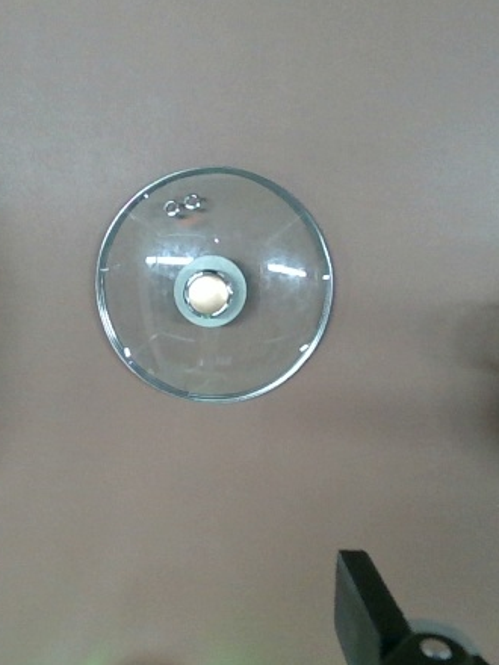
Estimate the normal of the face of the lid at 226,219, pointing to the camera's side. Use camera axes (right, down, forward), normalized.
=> x=0.01, y=0.18, z=-0.98
